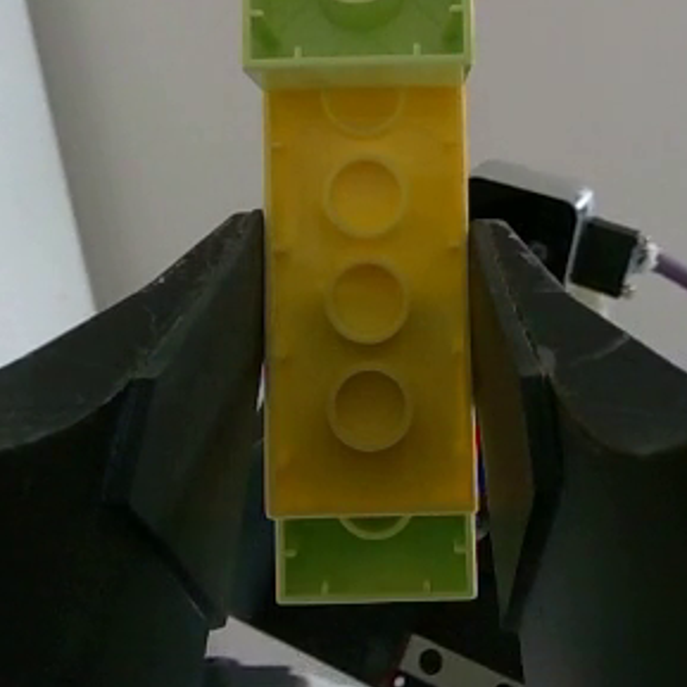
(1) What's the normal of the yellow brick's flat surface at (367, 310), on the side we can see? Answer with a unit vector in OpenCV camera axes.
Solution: x=-0.03, y=0.08, z=-1.00
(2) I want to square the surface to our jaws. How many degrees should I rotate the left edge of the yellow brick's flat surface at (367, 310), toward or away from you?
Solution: turn it away from me by 3°
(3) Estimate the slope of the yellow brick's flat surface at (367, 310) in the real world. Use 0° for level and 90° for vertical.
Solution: 84°
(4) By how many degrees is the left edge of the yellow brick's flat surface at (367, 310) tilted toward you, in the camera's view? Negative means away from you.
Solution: -1
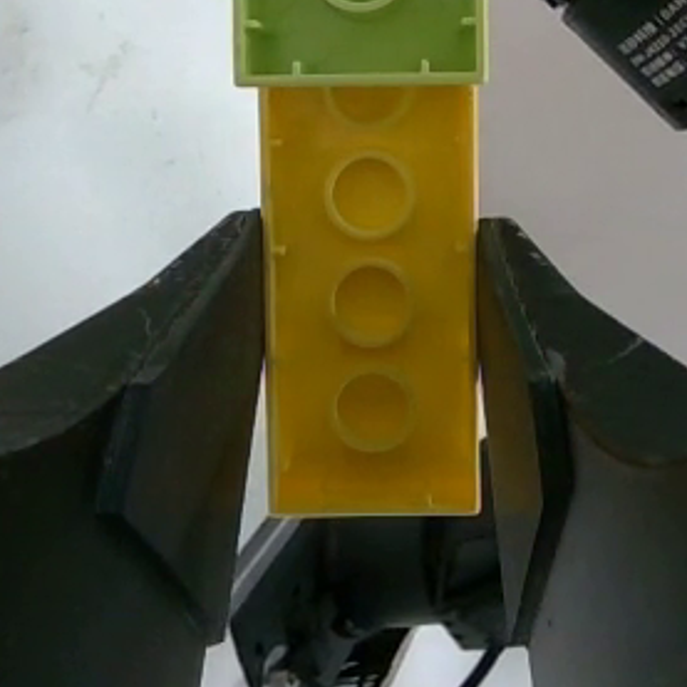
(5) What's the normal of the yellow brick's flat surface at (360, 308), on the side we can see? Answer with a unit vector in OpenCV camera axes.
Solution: x=-0.10, y=0.18, z=-0.98
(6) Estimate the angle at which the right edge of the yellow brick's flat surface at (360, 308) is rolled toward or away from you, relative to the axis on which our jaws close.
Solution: toward me by 1°
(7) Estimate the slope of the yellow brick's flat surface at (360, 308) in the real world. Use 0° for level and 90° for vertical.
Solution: 71°
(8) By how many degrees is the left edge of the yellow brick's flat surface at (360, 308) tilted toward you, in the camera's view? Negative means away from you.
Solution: -5
